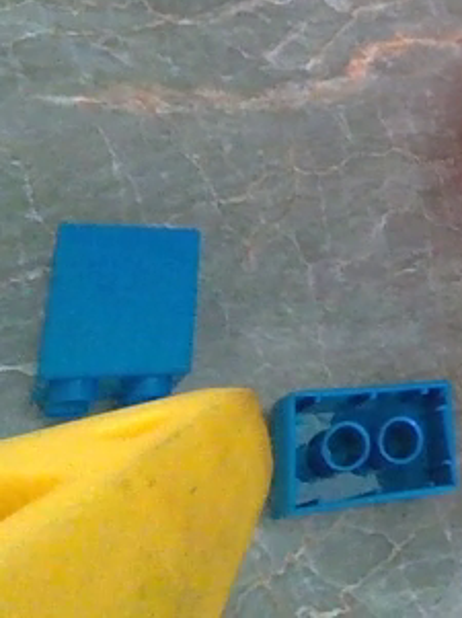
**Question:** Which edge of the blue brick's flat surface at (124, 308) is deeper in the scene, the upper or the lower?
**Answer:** Upper.

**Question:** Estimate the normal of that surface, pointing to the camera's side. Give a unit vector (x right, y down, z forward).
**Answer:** (0.19, -0.25, -0.95)

